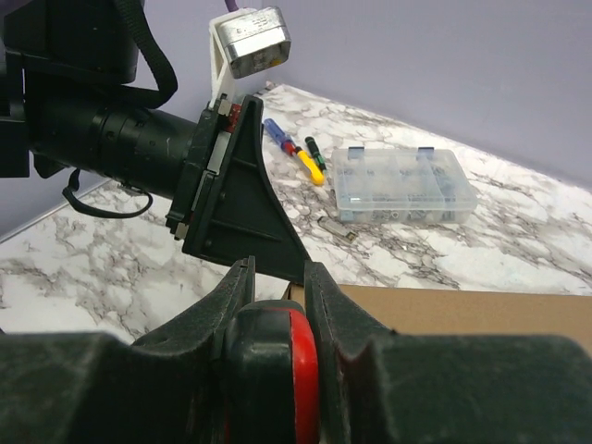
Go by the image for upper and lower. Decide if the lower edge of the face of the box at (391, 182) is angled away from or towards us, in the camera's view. Towards us
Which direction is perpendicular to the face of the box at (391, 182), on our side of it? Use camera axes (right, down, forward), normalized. (-0.01, -0.68, -0.74)
